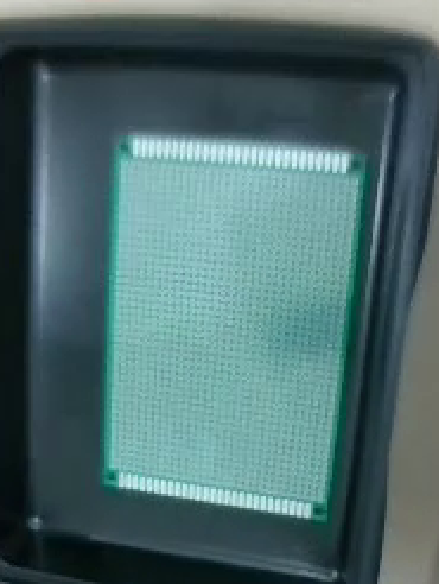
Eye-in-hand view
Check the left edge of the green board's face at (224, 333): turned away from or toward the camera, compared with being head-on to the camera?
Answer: away from the camera
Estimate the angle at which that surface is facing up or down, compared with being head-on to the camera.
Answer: 12° down
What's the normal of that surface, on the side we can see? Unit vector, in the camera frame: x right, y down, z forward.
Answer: [-0.23, 0.15, -0.96]
